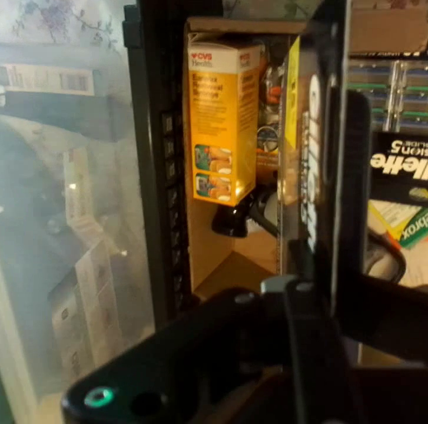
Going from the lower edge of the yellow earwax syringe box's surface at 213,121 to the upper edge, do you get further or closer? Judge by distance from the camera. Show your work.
Normal (right, down, forward): [-0.42, 0.42, -0.81]
Result: Closer

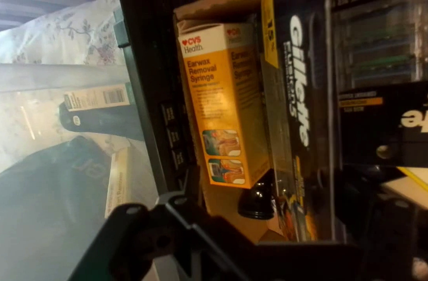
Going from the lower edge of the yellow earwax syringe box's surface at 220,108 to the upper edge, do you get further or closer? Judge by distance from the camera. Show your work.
Normal (right, down, forward): [-0.54, 0.35, -0.77]
Result: Closer

